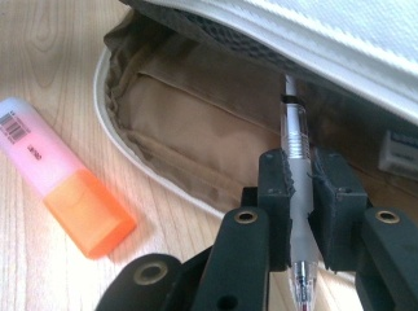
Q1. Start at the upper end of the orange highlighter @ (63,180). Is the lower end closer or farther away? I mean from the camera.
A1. Closer.

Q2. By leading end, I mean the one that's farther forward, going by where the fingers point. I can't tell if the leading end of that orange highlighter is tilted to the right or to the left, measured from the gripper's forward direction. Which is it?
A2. Left.

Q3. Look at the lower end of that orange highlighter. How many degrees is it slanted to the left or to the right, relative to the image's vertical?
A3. Right by 38°.

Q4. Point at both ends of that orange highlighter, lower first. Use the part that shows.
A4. (114,248) and (0,101)

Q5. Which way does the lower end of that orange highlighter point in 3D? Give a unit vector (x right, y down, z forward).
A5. x=0.64, y=0.59, z=-0.49

